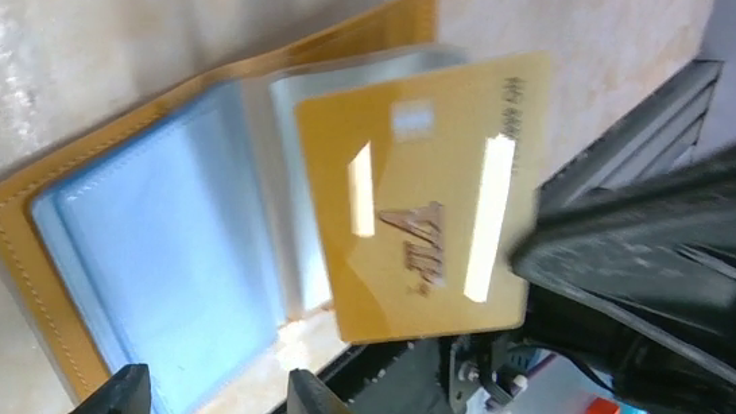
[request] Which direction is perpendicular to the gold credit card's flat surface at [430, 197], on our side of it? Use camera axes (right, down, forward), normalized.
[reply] x=0.04, y=0.54, z=-0.84
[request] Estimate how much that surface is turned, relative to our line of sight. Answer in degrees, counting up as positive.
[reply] -32
